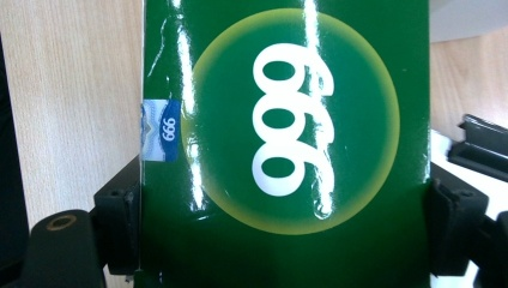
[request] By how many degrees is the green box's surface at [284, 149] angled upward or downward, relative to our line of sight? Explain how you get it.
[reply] Normal (right, down, forward): x=0.02, y=0.02, z=-1.00
Result: down by 2°
